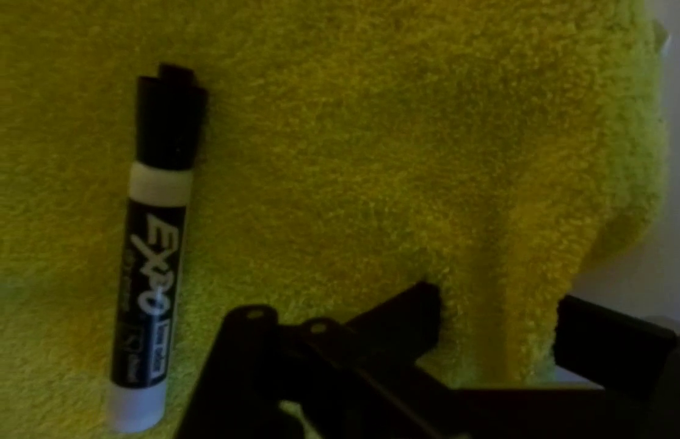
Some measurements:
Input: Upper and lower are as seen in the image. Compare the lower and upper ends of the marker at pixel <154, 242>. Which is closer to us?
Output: The upper end
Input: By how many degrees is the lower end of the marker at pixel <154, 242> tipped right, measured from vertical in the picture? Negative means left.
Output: -6
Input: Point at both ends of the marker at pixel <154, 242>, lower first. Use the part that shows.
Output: <132, 431> and <174, 66>
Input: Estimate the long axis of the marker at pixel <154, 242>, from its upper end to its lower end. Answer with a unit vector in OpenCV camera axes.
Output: [-0.21, 0.93, 0.29]
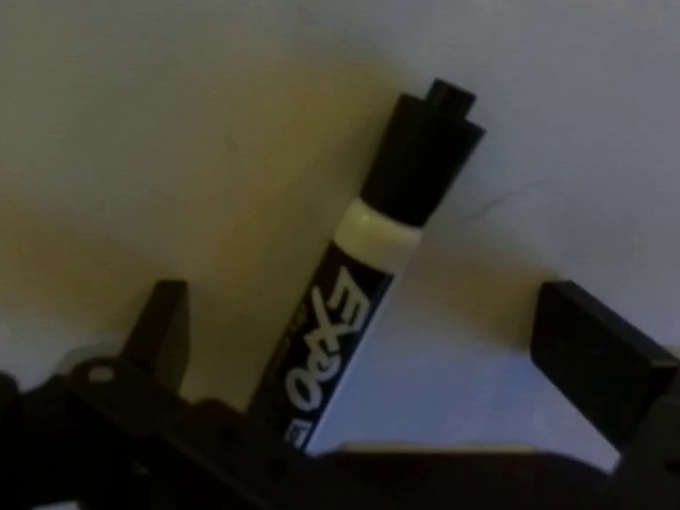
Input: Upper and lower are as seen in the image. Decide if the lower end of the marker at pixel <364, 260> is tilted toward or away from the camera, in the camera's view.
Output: Away from the camera
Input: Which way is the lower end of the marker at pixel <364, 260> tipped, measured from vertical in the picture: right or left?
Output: Left
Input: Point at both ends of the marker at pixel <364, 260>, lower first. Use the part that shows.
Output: <273, 433> and <457, 86>
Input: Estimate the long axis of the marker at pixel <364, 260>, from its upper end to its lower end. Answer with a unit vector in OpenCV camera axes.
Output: [-0.43, 0.84, 0.31]
